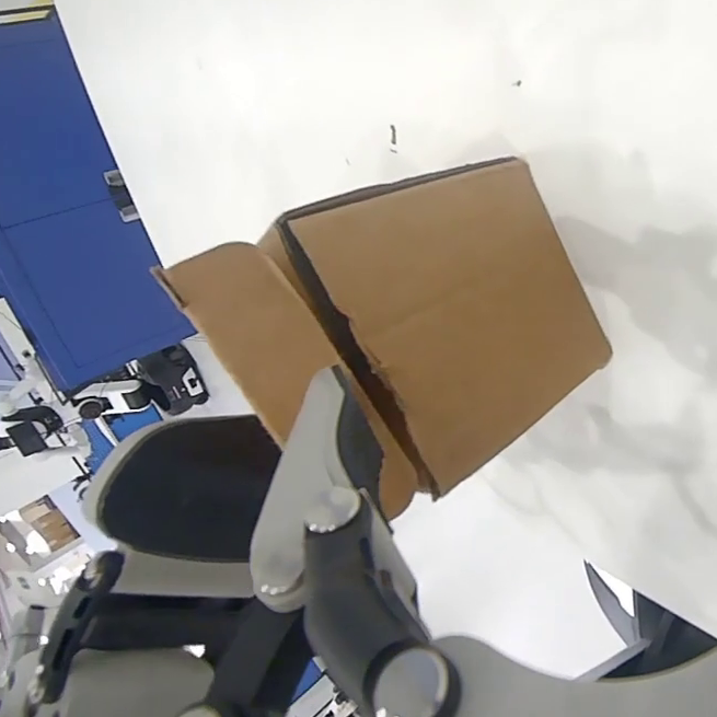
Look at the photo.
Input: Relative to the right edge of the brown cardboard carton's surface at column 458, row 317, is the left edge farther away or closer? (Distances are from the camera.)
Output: closer
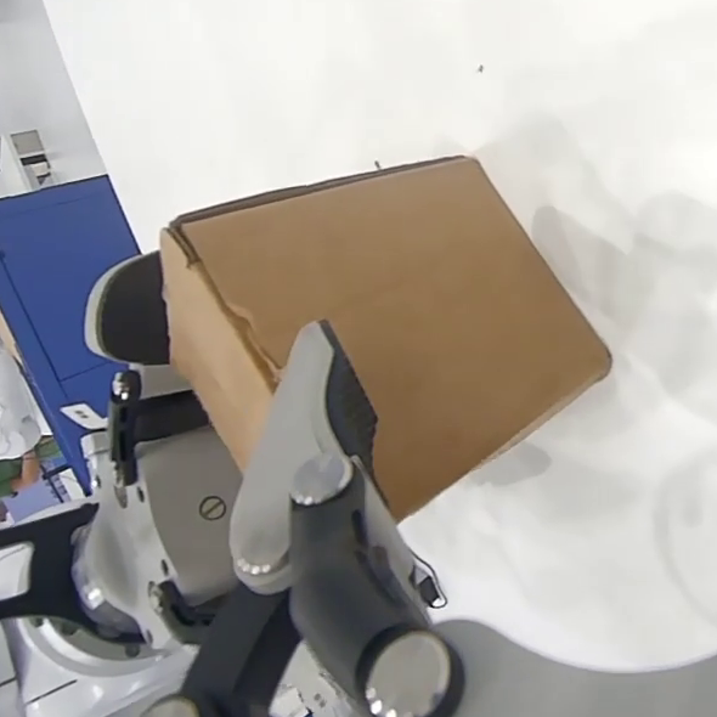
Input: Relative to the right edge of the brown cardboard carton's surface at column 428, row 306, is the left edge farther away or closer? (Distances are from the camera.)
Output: closer
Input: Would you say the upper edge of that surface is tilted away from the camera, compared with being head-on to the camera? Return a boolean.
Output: true
